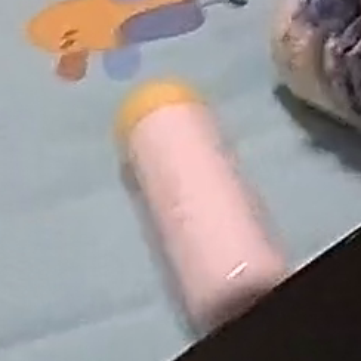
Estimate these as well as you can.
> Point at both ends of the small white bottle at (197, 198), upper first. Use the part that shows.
(147, 83) and (248, 314)
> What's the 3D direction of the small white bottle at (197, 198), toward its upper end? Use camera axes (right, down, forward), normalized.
[-0.26, -0.60, 0.76]
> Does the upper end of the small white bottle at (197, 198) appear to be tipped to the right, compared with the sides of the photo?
No
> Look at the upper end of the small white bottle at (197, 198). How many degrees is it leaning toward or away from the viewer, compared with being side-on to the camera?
49° away
